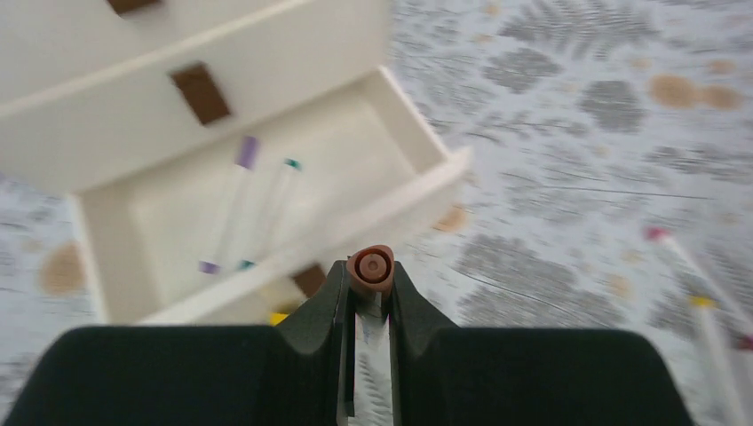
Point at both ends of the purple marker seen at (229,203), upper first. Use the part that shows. (253,137) and (204,272)
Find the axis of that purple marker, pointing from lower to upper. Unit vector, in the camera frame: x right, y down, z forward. [0.27, -0.94, 0.21]
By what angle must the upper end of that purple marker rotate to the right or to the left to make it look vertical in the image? turn it to the left by 20°
